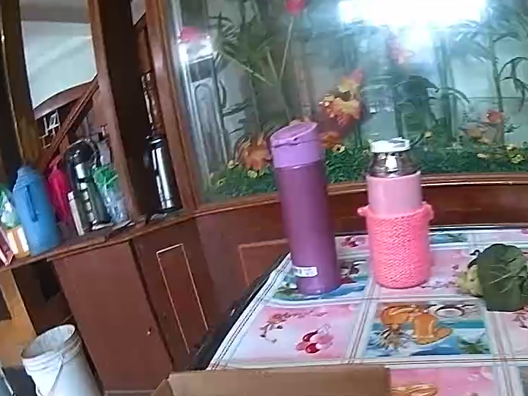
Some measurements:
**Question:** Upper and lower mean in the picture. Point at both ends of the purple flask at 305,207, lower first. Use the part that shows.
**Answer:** 322,294 and 289,122

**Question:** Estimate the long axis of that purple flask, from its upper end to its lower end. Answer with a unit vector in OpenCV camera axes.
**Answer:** [0.22, 0.96, 0.15]

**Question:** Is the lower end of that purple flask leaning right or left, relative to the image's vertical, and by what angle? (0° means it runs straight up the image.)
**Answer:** right by 11°

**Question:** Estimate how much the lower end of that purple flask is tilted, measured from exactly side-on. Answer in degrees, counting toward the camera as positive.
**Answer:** -12

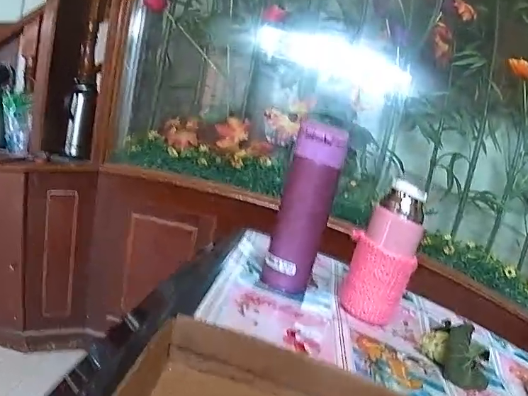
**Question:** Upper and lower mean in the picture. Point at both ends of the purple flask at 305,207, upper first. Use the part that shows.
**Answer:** 329,125 and 278,290

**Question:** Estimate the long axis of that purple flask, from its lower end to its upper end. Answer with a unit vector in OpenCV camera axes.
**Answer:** [0.28, -0.95, -0.14]

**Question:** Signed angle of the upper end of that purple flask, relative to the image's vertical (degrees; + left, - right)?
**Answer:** -17

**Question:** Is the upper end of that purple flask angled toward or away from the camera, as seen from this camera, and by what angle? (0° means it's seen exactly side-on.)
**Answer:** toward by 8°

